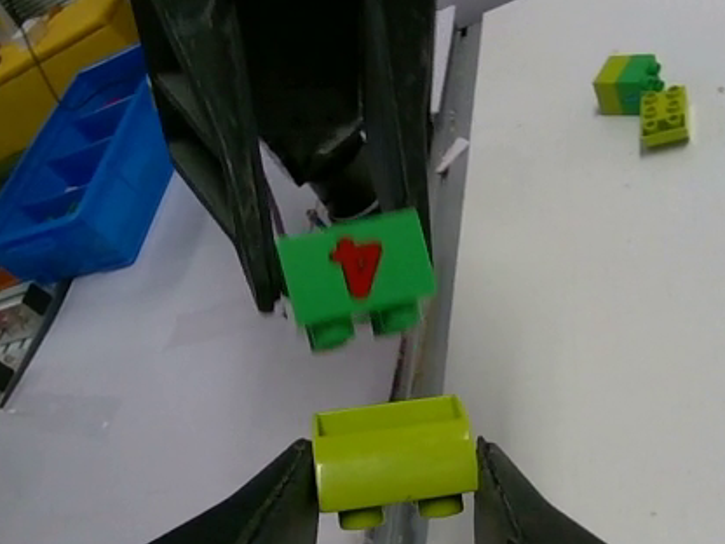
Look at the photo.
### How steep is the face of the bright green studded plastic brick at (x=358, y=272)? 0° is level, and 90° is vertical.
43 degrees

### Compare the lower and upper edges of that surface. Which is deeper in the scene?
upper

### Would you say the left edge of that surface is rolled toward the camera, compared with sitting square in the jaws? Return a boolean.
true

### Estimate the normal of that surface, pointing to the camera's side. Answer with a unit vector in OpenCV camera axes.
x=0.06, y=-0.33, z=-0.94

